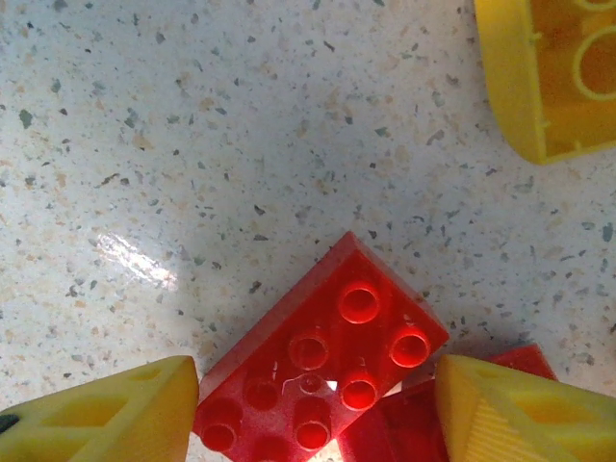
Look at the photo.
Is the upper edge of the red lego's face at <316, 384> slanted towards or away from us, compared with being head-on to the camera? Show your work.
Normal (right, down, forward): x=-0.10, y=0.21, z=-0.97
Result: Towards

